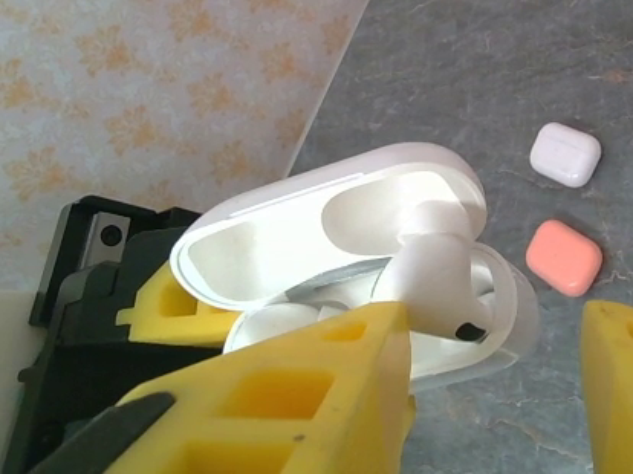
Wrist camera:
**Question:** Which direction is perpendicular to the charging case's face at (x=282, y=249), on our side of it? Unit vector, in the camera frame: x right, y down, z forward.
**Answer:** [-0.26, 0.59, -0.76]

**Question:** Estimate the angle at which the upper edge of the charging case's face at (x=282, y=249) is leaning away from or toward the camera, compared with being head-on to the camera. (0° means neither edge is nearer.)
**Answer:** 39 degrees toward

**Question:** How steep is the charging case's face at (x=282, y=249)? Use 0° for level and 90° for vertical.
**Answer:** 58 degrees

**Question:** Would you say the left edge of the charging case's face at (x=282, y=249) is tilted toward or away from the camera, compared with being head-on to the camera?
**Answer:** away

